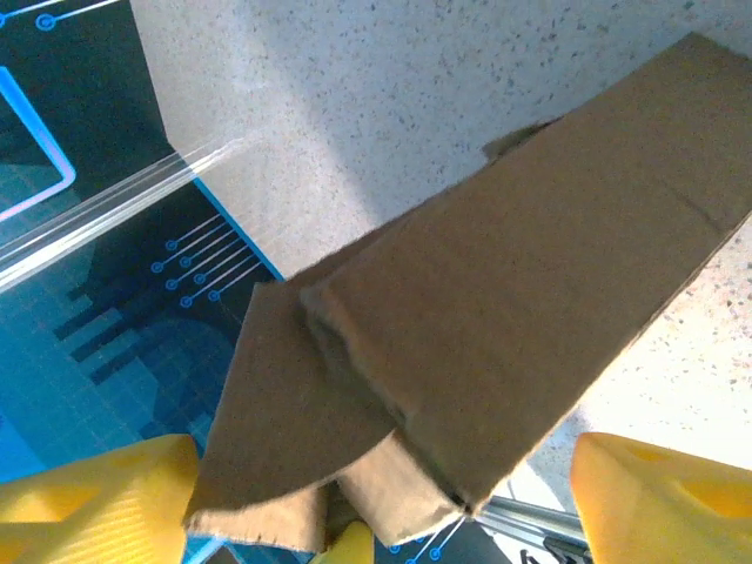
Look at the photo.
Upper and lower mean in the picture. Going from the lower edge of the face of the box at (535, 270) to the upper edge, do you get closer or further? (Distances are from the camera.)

further

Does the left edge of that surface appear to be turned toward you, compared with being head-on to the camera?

yes

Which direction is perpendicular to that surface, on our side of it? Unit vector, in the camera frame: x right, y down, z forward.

[0.08, -0.48, -0.88]

